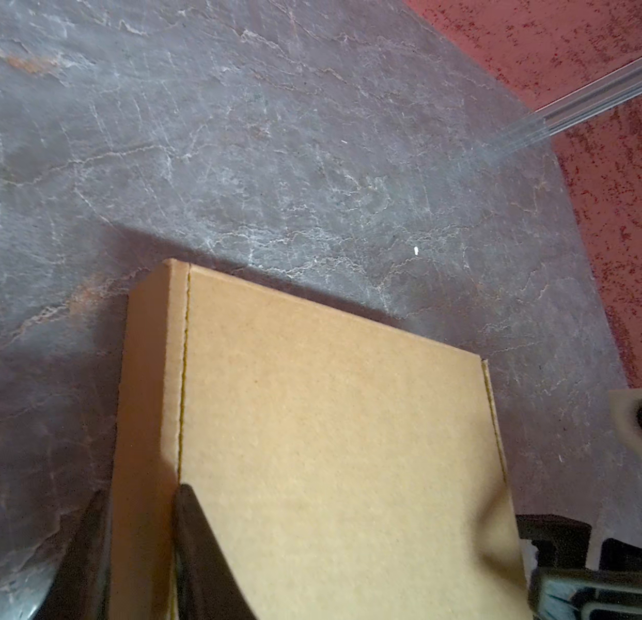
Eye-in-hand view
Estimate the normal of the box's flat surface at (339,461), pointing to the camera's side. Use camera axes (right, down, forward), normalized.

(0.78, -0.25, -0.57)

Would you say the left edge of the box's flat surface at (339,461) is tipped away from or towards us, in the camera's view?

towards

